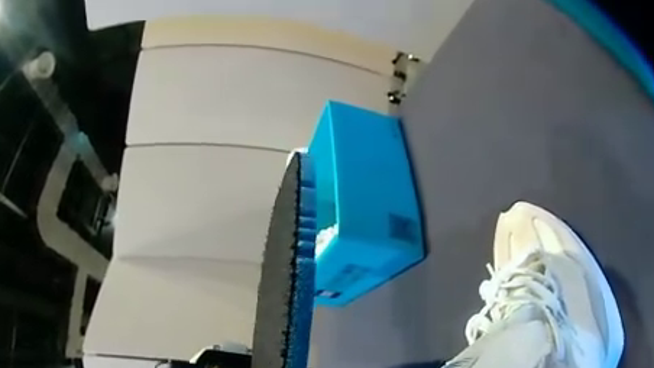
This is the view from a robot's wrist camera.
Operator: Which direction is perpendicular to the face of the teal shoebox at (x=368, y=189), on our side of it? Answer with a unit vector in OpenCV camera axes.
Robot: [0.32, -0.57, -0.76]
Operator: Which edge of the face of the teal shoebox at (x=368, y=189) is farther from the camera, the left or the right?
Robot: The right edge
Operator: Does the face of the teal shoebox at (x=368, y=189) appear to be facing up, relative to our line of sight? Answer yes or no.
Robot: Yes
